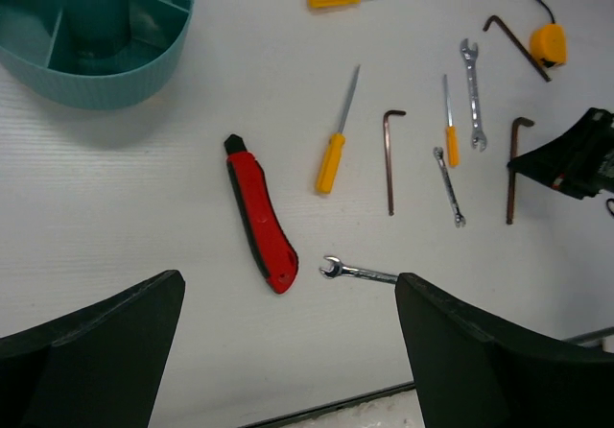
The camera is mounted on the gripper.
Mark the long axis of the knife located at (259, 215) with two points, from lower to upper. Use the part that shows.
(286, 292) and (231, 134)

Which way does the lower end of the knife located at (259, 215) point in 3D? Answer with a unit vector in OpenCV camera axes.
(0.32, 0.95, 0.02)

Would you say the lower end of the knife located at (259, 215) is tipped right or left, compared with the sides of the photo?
right

